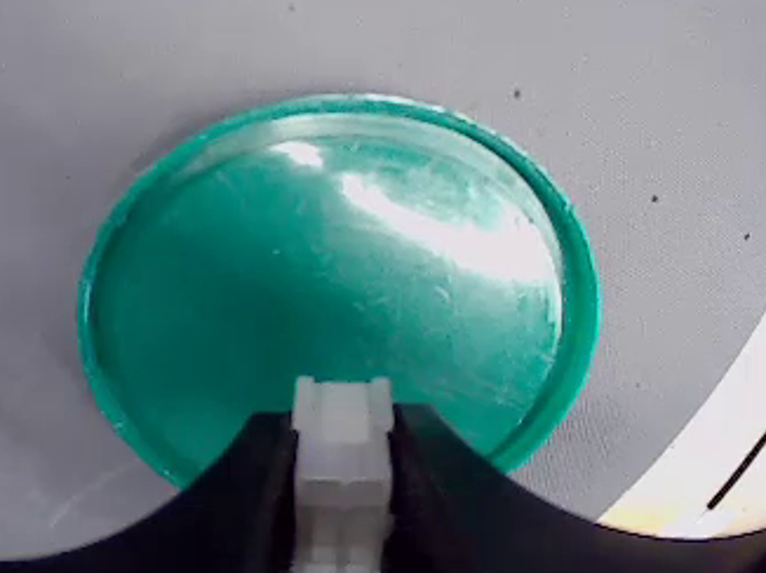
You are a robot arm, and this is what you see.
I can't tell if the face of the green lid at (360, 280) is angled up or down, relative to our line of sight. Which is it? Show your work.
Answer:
Normal (right, down, forward): [0.13, 0.33, -0.93]
Result: down
